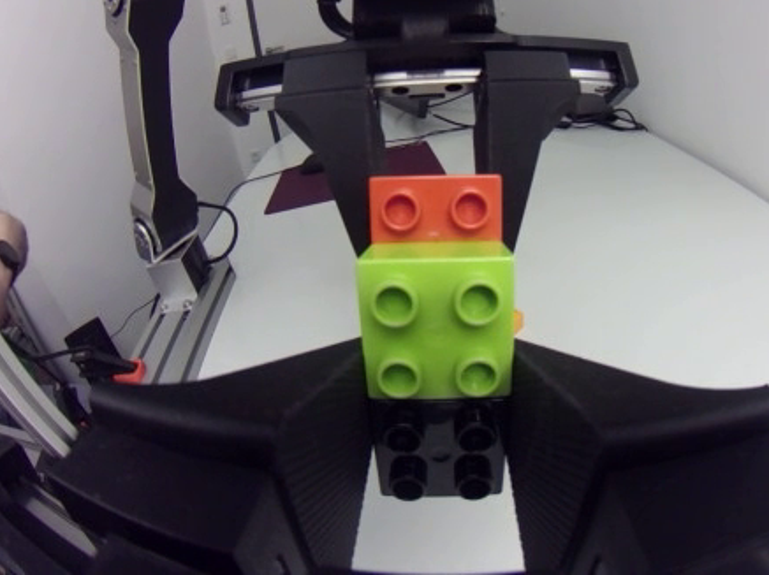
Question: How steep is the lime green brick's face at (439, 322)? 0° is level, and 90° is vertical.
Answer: 65°

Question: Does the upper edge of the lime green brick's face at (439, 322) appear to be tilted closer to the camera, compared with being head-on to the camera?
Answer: Yes

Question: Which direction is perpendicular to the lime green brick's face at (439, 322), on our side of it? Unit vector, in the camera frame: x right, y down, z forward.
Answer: [-0.10, 0.21, -0.97]

